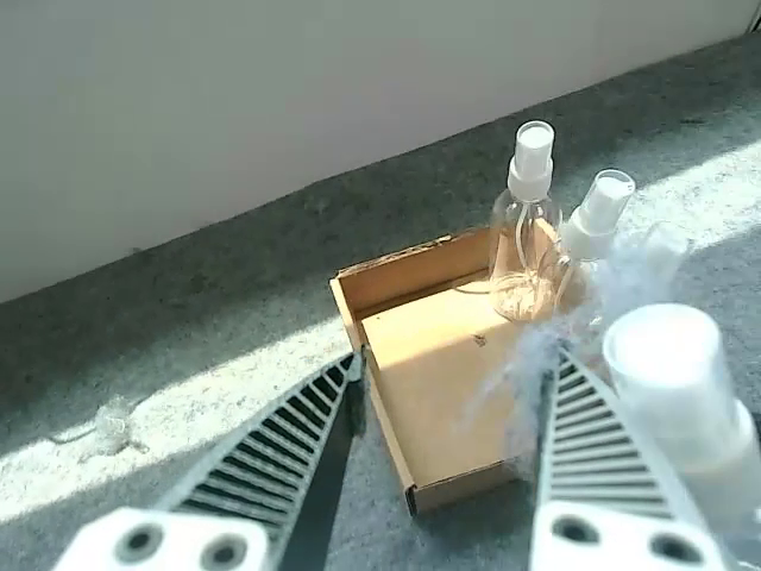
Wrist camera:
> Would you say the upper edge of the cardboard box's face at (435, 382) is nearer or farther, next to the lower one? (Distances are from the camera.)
farther
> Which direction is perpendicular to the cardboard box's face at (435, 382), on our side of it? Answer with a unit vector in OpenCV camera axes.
(-0.11, -0.64, -0.76)
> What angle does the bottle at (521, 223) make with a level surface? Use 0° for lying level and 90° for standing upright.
87 degrees
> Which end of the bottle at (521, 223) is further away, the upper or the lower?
the lower end
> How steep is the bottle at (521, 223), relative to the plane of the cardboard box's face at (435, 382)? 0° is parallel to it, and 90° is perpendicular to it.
88 degrees
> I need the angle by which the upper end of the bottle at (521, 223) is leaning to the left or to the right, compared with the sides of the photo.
10 degrees to the right
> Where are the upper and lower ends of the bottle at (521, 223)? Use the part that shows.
(539, 120) and (504, 319)
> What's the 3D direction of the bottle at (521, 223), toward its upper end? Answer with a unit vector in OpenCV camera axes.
(-0.09, -0.61, -0.79)
